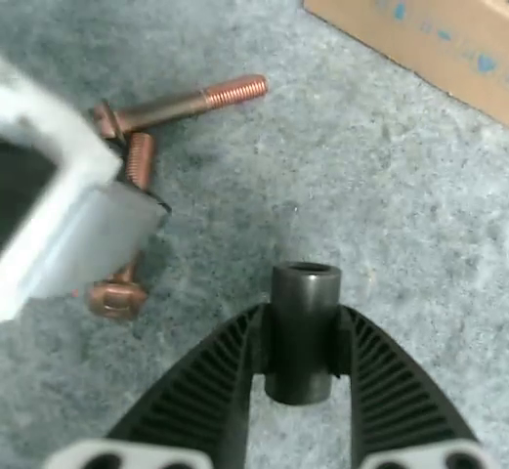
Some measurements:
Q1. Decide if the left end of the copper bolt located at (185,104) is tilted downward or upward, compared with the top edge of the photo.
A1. Down

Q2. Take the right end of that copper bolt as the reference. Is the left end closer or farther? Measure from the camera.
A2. Closer

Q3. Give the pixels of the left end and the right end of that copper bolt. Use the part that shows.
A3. (98,129) and (266,82)

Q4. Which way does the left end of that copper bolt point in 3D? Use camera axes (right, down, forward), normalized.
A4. x=-0.89, y=0.38, z=-0.24

